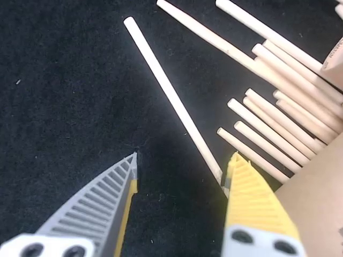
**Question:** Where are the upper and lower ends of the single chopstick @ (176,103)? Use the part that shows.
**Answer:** (126,18) and (223,182)

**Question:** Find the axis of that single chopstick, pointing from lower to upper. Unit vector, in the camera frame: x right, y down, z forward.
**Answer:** (-0.51, -0.85, -0.09)

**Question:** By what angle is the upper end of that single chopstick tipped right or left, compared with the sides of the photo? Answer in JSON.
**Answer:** {"direction": "left", "degrees": 31}

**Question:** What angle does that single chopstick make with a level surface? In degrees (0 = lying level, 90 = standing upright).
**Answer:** 0 degrees

